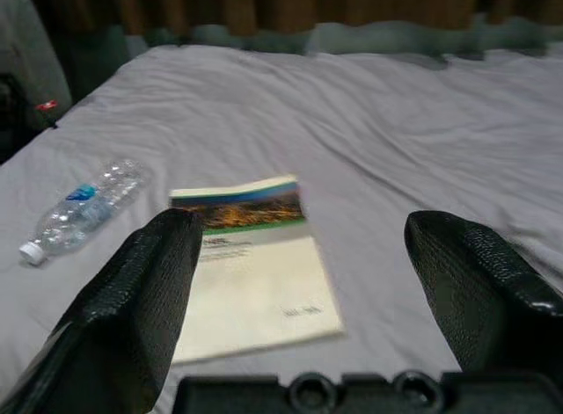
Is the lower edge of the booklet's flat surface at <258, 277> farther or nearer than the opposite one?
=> Nearer
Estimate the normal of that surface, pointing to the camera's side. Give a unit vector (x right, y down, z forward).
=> x=-0.04, y=-0.77, z=-0.63
